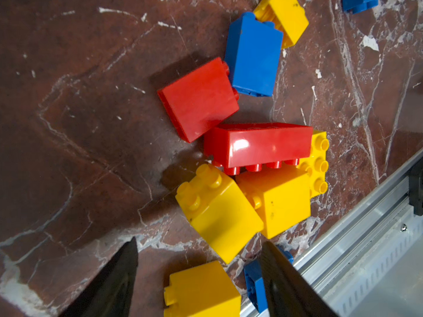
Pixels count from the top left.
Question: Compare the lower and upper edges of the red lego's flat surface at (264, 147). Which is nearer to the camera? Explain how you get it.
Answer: Normal (right, down, forward): [0.45, 0.22, -0.87]
Result: The upper edge

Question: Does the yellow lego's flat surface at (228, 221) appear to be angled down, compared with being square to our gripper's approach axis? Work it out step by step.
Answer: Normal (right, down, forward): [0.43, 0.25, -0.87]
Fingers: [-0.07, -0.52, 0.85]
Result: No

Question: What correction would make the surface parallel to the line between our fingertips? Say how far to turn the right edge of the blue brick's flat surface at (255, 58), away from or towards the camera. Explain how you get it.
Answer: Normal (right, down, forward): [0.44, 0.24, -0.86]
Line between the fingertips: [1.00, -0.01, 0.08]
Result: Turn it towards the camera by 22 deg

